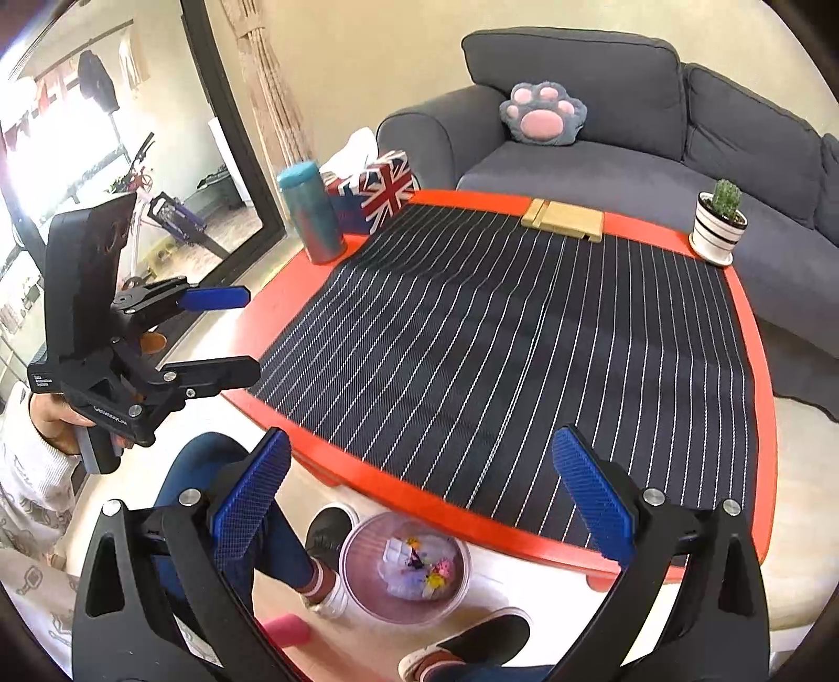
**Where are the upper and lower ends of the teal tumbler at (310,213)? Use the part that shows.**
(291,165) and (331,261)

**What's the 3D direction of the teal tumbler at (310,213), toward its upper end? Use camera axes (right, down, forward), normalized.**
[-0.18, -0.64, -0.74]

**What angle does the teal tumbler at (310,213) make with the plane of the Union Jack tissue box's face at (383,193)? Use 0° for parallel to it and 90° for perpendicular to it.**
0 degrees

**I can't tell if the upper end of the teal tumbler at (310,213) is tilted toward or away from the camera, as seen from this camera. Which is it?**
toward

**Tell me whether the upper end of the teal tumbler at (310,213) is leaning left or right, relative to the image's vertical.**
left

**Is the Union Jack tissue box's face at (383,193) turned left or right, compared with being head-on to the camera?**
right

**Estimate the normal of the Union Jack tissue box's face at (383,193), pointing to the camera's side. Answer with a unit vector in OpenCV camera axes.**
[0.87, 0.25, -0.43]

